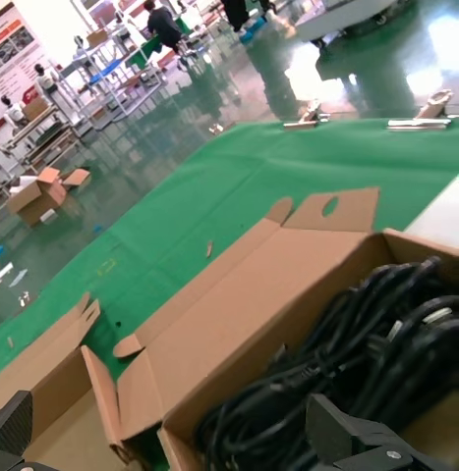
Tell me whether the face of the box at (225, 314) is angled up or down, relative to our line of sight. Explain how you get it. Normal (right, down, forward): [-0.62, -0.74, -0.24]
Result: up
